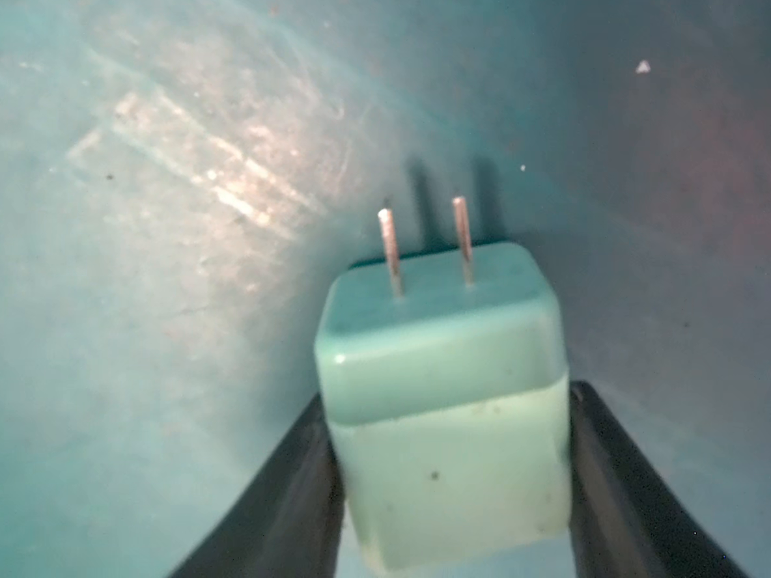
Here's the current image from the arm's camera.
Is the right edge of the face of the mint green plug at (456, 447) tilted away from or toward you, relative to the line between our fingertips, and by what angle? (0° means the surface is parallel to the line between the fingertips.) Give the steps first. Normal (right, down, forward): x=-0.03, y=0.37, z=-0.93
Line between the fingertips: x=0.99, y=0.02, z=-0.12
Result: away by 5 deg
